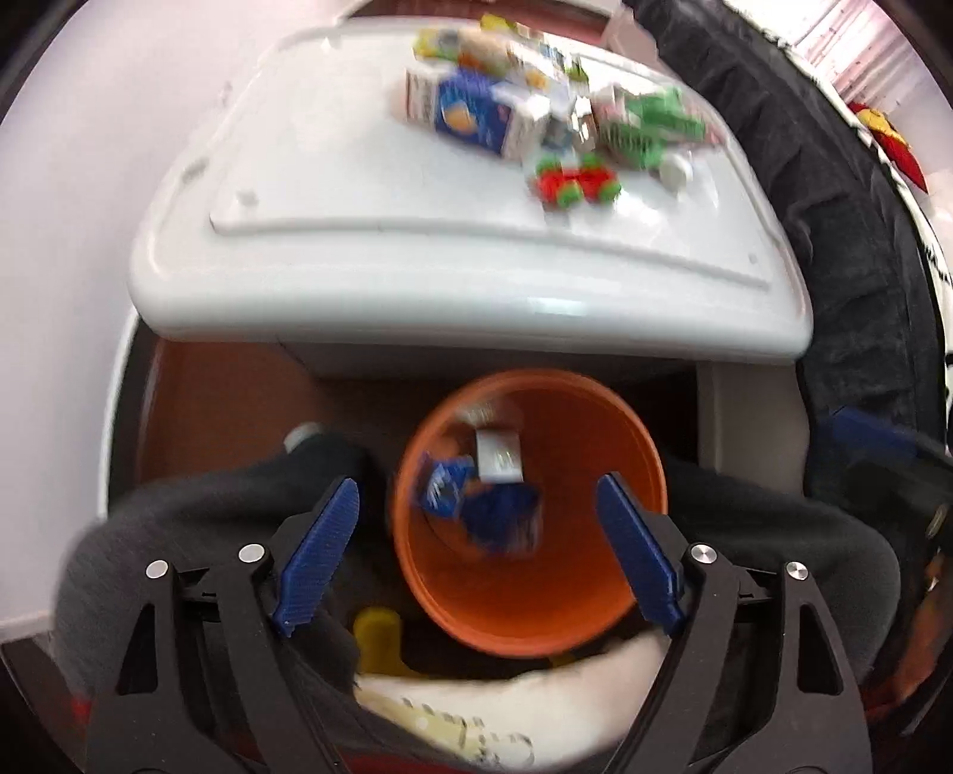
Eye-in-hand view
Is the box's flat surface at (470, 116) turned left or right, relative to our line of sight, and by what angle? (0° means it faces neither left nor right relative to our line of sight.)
33 deg left
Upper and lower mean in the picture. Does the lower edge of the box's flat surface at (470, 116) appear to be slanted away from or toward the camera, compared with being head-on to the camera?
away
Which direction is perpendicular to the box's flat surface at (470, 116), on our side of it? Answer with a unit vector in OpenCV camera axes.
[-0.51, 0.76, -0.41]
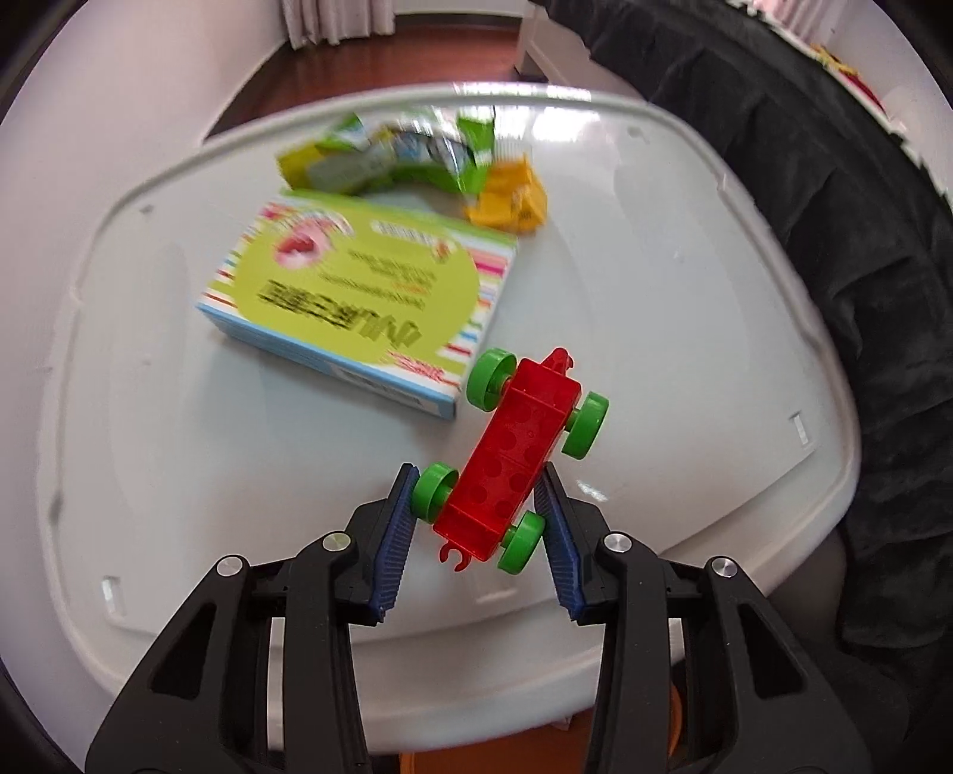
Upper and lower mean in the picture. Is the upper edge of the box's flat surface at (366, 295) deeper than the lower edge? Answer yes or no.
yes
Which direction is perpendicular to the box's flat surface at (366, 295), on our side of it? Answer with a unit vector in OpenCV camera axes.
[0.06, -0.32, -0.95]
